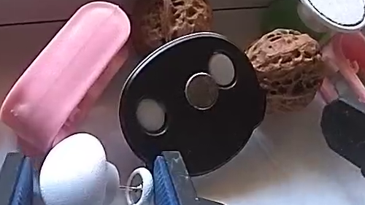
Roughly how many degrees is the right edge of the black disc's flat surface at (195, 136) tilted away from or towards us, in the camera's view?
23 degrees away
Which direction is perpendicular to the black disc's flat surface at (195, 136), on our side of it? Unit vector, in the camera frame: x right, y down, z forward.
[0.37, -0.03, -0.93]
